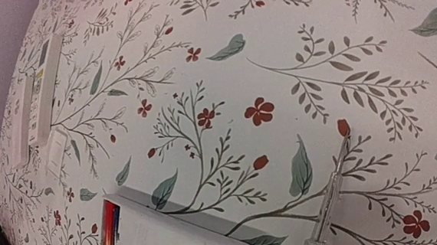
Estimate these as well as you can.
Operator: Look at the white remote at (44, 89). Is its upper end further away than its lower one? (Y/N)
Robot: Y
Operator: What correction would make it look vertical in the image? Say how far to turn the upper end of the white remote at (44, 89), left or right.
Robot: turn it left by 9 degrees
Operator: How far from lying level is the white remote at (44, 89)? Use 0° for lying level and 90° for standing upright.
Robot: 1 degree
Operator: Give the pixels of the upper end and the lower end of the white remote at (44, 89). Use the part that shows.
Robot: (56, 34) and (37, 145)
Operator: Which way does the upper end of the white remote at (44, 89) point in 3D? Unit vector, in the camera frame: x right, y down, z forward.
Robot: [-0.03, -0.96, 0.27]
